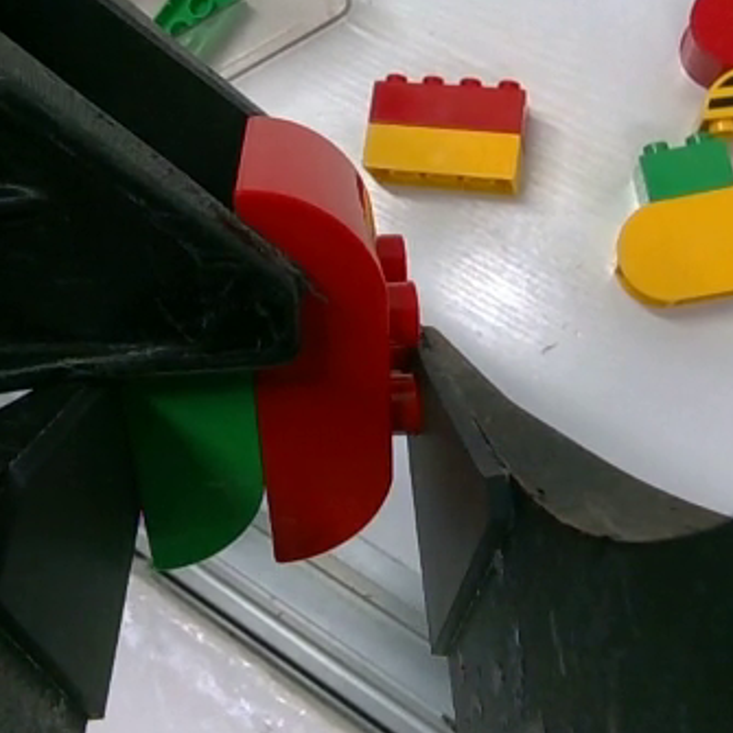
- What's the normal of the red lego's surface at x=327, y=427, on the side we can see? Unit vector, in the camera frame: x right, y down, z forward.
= (0.12, 0.54, -0.83)
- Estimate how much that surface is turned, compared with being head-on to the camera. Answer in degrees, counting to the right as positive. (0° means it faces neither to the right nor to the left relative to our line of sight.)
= 6
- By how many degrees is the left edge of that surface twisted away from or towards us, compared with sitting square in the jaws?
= Towards by 4 degrees
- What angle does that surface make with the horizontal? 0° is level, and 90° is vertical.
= 40 degrees
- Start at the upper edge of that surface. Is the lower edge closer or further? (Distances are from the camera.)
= Further
